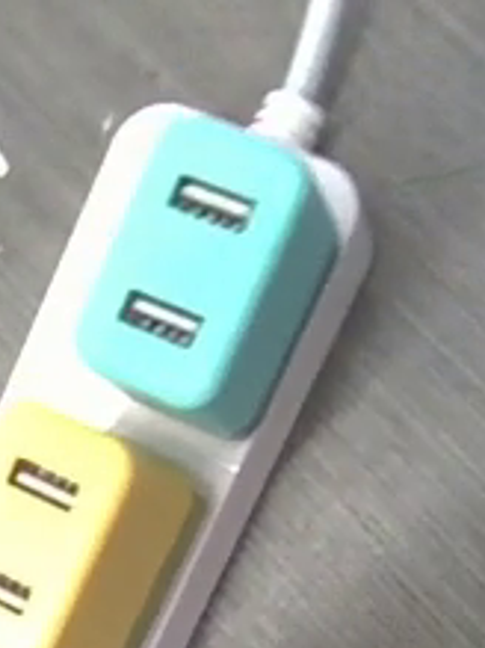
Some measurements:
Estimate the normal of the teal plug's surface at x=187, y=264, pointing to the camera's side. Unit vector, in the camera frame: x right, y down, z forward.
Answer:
[-0.15, -0.19, -0.97]
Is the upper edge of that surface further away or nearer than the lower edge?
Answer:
Further away.
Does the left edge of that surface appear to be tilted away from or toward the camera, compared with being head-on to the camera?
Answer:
Away.
